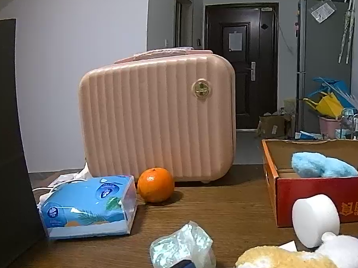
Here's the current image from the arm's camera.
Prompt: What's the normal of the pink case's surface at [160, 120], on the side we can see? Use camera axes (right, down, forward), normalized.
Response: (-0.26, 0.20, -0.95)

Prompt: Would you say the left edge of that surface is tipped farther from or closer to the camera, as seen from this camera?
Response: Farther.

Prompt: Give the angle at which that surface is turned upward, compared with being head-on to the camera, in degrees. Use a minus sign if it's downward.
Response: -9

